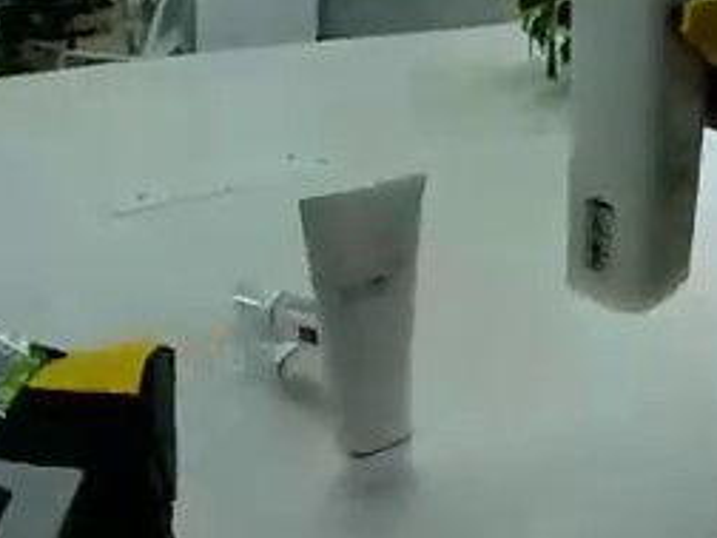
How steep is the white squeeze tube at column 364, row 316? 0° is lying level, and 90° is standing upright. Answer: 87 degrees
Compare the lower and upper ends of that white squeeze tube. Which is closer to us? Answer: the upper end
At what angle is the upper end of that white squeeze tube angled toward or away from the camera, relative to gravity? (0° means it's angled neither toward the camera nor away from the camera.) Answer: away from the camera by 2 degrees
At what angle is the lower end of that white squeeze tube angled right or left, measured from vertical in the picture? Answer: right by 4 degrees
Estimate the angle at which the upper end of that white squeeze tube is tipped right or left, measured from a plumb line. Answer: left by 2 degrees
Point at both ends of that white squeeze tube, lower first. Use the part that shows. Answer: column 376, row 456 and column 357, row 173
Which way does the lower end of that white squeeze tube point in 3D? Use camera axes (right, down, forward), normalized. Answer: [0.03, 0.85, 0.52]
